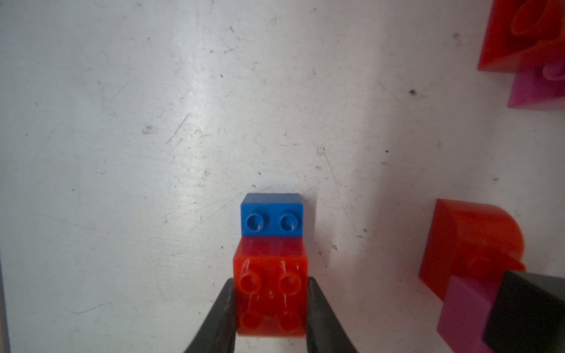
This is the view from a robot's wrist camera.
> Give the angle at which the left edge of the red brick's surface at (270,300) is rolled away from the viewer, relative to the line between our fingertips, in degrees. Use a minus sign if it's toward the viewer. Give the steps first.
Normal (right, down, forward): [0.05, 0.03, -1.00]
Line between the fingertips: [1.00, 0.01, 0.04]
Result: -1
